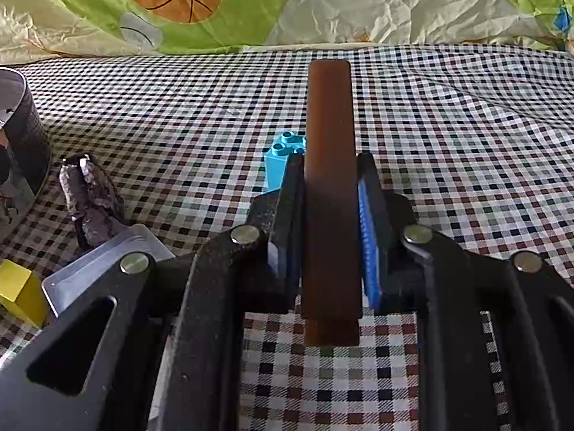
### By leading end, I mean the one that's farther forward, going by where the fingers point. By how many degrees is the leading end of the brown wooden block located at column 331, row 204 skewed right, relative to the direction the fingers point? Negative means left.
1

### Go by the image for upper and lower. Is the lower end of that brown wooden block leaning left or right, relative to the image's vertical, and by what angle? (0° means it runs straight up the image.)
0°

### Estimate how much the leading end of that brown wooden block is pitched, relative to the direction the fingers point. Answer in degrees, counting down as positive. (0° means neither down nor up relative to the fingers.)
-31

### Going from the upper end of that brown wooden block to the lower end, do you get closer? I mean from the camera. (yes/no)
yes

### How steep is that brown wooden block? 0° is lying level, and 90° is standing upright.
23°

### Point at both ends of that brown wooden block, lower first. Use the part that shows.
column 330, row 346 and column 332, row 59

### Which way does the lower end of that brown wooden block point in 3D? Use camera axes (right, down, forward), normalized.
(-0.07, 0.93, -0.35)

